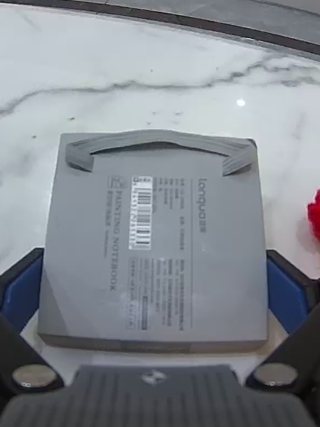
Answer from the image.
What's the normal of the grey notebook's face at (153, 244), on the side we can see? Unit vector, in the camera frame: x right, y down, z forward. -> [0.02, -0.33, -0.94]
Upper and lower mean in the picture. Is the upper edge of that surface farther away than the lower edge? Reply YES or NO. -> YES
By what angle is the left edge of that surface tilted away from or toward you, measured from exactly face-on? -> Toward me by 1°.
